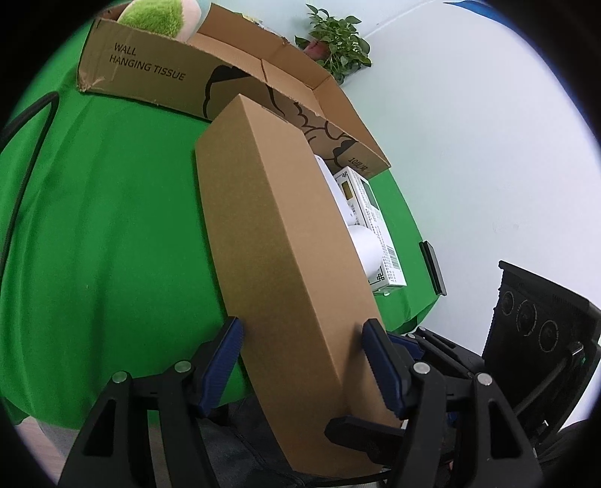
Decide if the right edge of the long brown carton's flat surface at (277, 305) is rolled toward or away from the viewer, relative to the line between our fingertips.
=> Toward the viewer.
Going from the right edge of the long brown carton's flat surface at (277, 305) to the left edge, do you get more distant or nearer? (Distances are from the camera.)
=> More distant.
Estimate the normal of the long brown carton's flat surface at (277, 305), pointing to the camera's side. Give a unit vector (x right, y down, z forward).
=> x=-0.53, y=-0.13, z=-0.84
